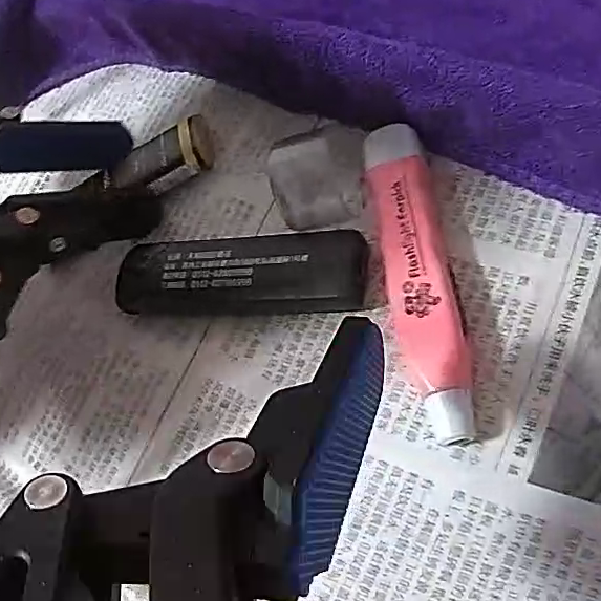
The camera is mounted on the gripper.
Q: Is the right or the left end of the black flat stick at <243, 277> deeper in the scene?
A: left
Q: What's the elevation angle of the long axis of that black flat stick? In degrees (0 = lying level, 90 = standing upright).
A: 1°
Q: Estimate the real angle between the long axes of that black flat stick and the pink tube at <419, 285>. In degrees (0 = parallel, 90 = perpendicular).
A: 78°
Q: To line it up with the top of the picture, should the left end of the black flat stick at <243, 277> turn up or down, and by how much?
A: turn it 3° up
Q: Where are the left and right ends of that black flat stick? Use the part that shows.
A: <114, 282> and <373, 270>
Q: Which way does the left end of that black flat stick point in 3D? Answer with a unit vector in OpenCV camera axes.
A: [-0.91, 0.05, 0.42]
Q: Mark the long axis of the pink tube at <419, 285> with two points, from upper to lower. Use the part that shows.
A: <389, 124> and <455, 444>
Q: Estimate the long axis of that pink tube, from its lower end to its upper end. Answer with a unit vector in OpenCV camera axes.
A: [-0.10, -0.91, 0.39]
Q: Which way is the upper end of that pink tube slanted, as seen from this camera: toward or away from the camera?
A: away
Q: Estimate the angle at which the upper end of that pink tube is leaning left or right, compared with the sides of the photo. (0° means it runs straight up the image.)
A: 12° left
